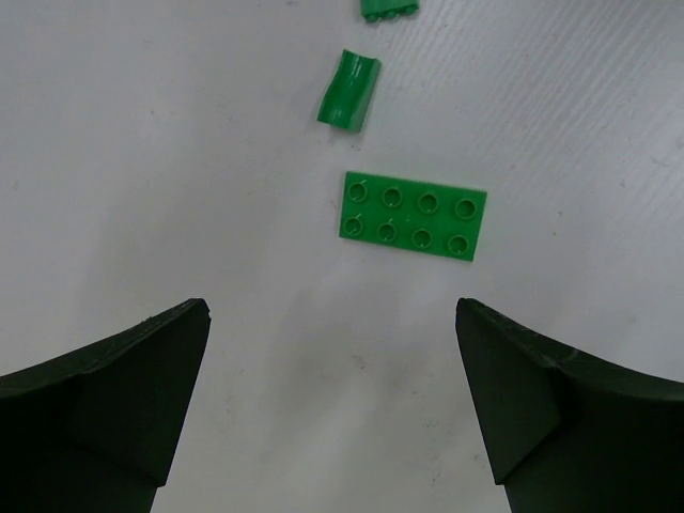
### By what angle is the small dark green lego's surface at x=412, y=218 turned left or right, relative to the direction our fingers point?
Left by 20°.

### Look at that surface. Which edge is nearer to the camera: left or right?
The right edge.

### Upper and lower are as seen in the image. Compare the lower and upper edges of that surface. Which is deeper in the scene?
The lower edge.

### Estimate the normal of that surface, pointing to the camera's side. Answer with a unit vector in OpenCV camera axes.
x=-0.29, y=0.28, z=-0.91

